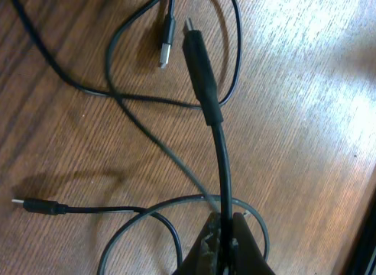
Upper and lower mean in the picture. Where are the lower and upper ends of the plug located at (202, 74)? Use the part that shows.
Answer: (216, 124) and (187, 18)
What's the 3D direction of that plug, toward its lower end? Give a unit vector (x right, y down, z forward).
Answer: (0.24, 0.96, -0.13)
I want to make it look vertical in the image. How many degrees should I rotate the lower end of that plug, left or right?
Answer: Turn it 15° left
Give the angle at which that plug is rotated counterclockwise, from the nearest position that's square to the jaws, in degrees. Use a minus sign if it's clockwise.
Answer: 18
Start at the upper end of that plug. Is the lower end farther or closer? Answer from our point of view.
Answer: Closer
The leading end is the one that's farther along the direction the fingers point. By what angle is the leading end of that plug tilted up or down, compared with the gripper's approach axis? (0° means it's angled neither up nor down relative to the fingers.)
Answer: 59° up
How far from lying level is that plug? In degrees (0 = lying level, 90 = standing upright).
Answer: 20°
